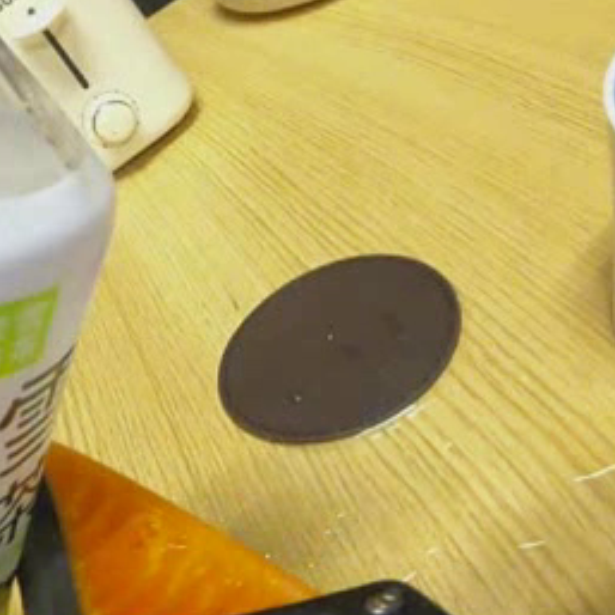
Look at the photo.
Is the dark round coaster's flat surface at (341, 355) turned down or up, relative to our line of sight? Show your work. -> Normal (right, down, forward): [-0.31, -0.63, -0.71]
Result: up
